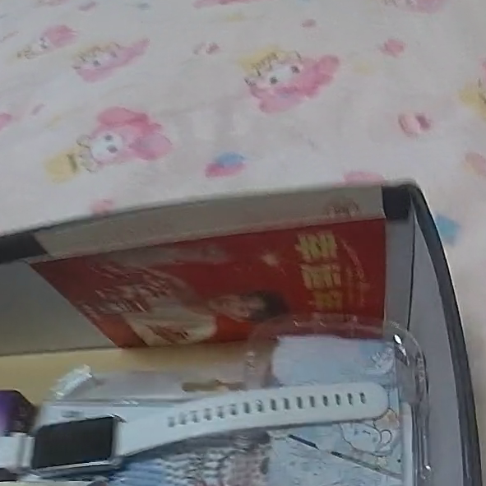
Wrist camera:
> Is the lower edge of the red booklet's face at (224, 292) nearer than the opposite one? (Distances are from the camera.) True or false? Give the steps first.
Normal (right, down, forward): (-0.03, 0.79, -0.61)
Result: False
